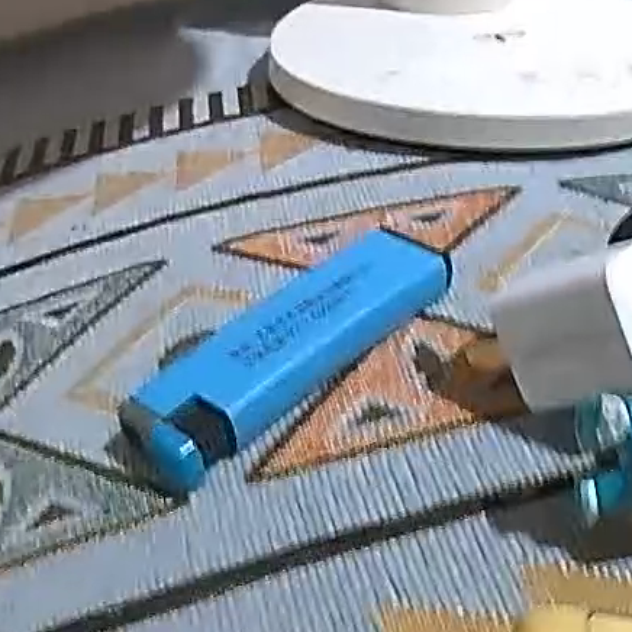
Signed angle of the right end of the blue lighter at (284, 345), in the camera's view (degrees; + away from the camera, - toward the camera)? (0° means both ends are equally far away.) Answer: 31
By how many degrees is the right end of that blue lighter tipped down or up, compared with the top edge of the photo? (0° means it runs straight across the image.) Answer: up by 37°
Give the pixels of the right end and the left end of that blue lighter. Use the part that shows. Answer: (434, 239) and (141, 460)
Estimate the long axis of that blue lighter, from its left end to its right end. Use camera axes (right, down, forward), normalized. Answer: [0.68, -0.49, 0.54]
